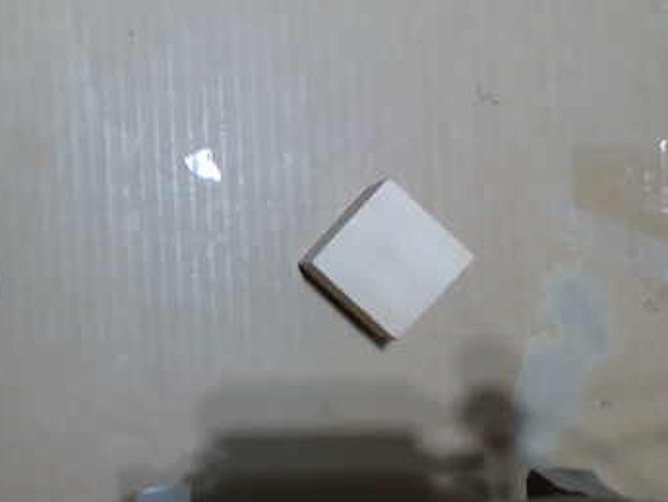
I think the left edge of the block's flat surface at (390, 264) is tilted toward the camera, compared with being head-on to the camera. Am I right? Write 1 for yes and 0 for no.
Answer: 1
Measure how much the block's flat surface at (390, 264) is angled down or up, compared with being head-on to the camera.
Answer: 0 degrees
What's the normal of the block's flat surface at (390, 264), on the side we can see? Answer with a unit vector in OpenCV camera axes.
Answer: [0.12, -0.01, -0.99]
